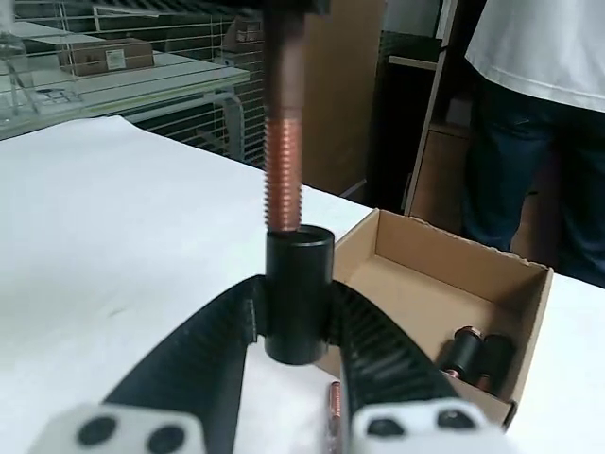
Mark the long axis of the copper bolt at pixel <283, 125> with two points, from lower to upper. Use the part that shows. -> <284, 231> and <282, 5>
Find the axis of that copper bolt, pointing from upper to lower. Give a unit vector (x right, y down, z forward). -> [-0.01, 0.88, 0.47]
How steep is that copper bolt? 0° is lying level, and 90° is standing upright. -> 85 degrees
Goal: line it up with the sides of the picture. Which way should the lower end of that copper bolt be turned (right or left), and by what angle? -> turn it 1 degree left
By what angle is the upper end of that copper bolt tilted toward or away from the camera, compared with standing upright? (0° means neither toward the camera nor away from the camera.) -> 3 degrees away from the camera
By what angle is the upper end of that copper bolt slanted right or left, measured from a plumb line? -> 4 degrees left
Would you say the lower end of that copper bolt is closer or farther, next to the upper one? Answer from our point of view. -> farther
